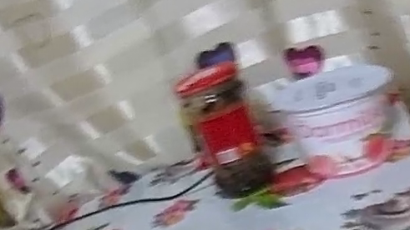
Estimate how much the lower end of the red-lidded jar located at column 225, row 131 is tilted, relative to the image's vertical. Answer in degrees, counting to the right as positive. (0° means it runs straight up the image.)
20
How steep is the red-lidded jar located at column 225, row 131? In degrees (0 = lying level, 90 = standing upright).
88 degrees
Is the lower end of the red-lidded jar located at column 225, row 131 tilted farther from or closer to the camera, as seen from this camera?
farther
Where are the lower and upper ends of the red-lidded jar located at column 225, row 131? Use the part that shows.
column 248, row 194 and column 203, row 68
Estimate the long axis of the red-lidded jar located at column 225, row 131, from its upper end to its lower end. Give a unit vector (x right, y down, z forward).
[0.35, 0.90, 0.27]
